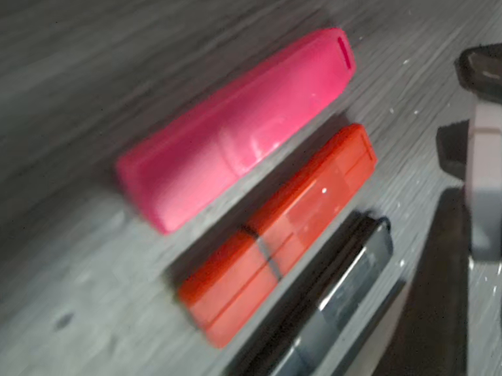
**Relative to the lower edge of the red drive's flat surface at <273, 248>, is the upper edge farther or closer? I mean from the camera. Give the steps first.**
Normal (right, down, forward): x=0.52, y=0.28, z=-0.81
Result: Closer.

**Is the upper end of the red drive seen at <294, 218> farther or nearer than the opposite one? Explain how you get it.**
Ends: upper <370, 136>; lower <195, 323>
Axis, lower to upper (right, down, forward): x=0.74, y=-0.63, z=0.25
Result: Farther.

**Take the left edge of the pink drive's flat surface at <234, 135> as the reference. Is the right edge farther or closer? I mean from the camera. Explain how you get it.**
Normal (right, down, forward): x=0.50, y=0.28, z=-0.82
Result: Farther.

